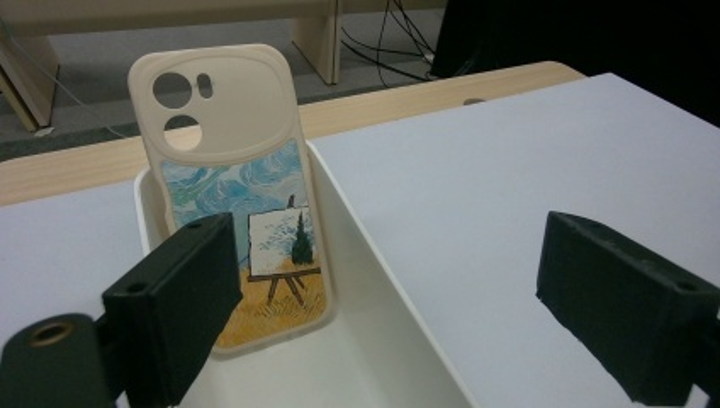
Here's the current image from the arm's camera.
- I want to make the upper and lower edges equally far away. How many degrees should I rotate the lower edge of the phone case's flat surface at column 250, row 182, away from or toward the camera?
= Turn it toward the camera by 5°
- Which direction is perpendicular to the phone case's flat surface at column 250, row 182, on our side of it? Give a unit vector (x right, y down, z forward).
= (0.35, 0.14, -0.93)
